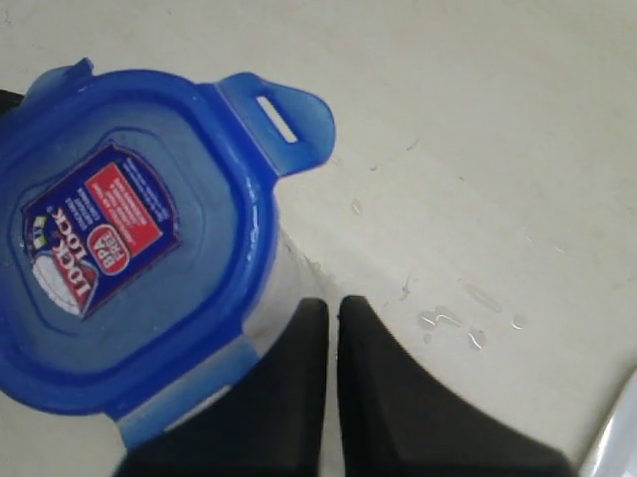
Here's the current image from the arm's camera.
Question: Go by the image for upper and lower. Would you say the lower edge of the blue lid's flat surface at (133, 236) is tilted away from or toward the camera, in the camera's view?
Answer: toward

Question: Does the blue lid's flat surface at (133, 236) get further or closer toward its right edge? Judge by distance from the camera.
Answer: closer

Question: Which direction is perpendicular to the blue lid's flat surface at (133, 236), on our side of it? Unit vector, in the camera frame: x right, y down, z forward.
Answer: x=-0.19, y=-0.11, z=-0.98

